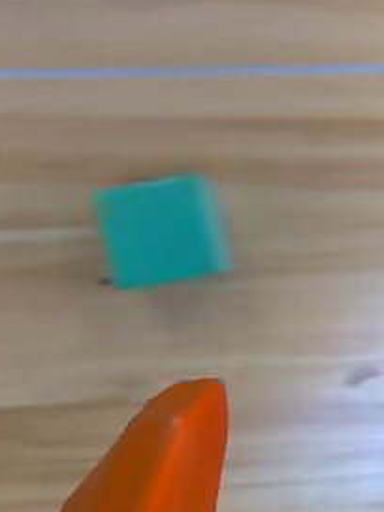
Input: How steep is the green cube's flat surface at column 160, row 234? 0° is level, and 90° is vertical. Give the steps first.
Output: Normal (right, down, forward): (-0.16, 0.00, -0.99)
Up: (-0.14, 0.02, -0.99)
Result: 1°
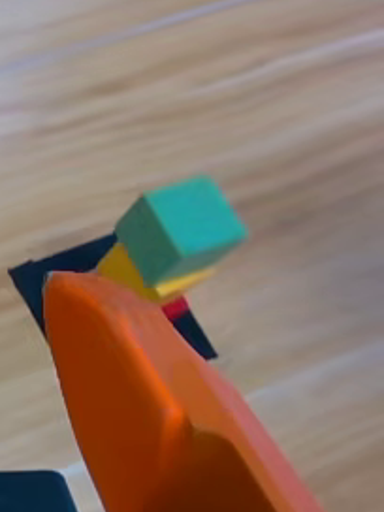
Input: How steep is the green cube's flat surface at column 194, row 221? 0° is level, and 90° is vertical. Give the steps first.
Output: Normal (right, down, forward): (0.39, -0.46, -0.80)
Up: (0.43, -0.43, -0.80)
Result: 3°
